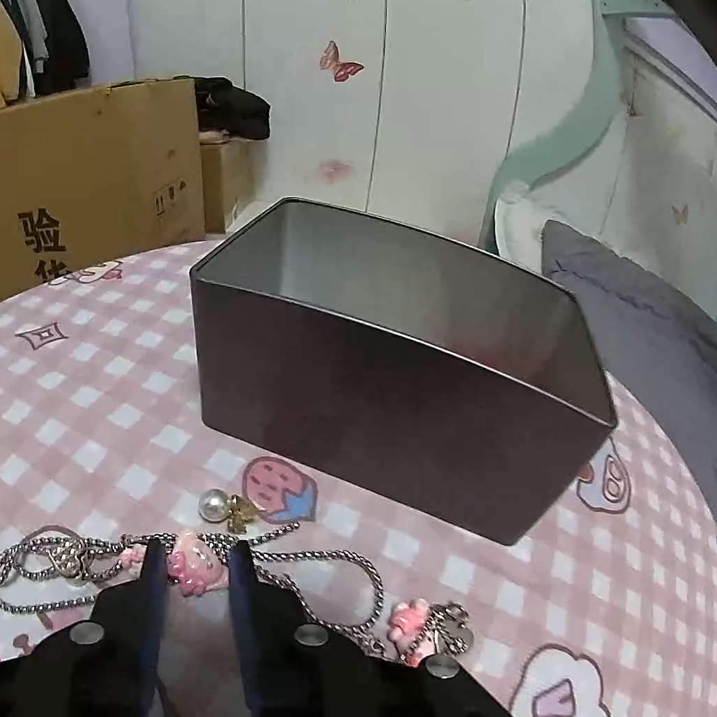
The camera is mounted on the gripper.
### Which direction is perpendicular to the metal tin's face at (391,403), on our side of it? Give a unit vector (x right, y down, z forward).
x=-0.24, y=0.55, z=-0.80

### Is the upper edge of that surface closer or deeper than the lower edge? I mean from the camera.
Closer

